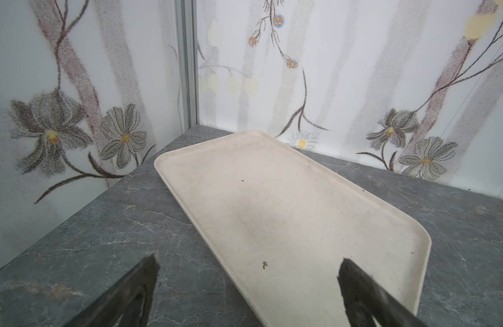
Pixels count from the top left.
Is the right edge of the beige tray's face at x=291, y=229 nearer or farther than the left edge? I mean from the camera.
Farther
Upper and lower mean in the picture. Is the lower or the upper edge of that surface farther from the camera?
Upper
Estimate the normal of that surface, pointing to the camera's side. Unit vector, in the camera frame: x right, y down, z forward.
[0.11, -0.82, -0.56]
